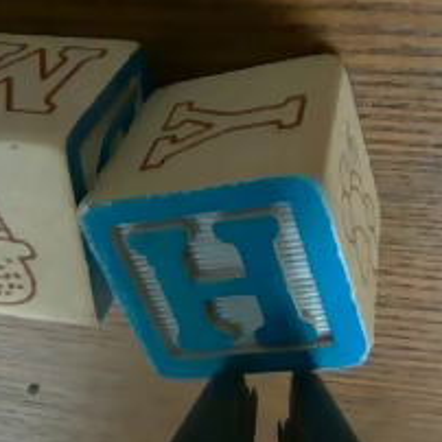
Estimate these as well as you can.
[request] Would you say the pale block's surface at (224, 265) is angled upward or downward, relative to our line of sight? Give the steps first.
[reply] Normal (right, down, forward): (-0.19, 0.56, -0.80)
Result: downward
